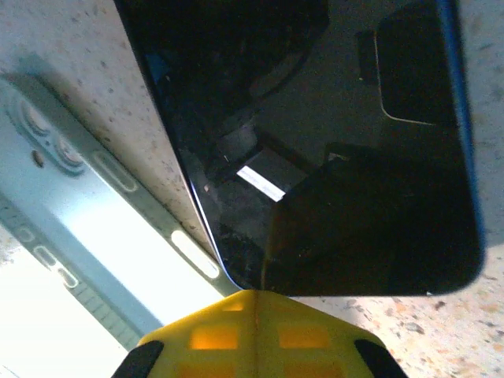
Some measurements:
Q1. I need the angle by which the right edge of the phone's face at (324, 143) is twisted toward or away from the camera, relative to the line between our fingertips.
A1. Toward the camera by 19°

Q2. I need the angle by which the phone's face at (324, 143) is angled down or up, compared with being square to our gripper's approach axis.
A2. Up by 3°

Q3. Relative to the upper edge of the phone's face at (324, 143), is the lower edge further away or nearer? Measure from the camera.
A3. Further away

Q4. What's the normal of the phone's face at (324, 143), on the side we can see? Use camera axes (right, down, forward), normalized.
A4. [-0.34, 0.36, -0.87]

